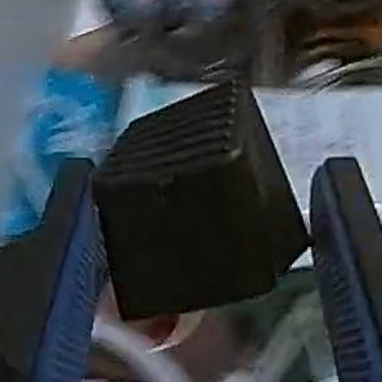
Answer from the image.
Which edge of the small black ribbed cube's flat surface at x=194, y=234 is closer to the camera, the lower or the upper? Upper
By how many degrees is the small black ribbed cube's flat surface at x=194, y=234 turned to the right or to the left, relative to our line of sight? 4° left
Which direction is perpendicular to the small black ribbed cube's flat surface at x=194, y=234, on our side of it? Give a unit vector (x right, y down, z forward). [-0.07, 0.35, -0.93]
